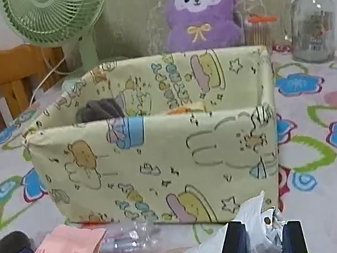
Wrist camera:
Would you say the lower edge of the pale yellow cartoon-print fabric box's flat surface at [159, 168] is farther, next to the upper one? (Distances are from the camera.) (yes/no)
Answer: yes
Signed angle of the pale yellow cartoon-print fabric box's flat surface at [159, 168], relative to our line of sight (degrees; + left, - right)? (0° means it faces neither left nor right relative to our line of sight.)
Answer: 16
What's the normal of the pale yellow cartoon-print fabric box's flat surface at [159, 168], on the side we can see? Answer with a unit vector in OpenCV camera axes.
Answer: (-0.20, 0.50, -0.84)
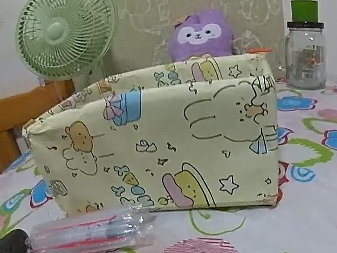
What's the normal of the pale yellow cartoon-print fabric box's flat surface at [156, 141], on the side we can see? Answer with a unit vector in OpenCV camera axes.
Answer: (-0.22, 0.37, -0.90)
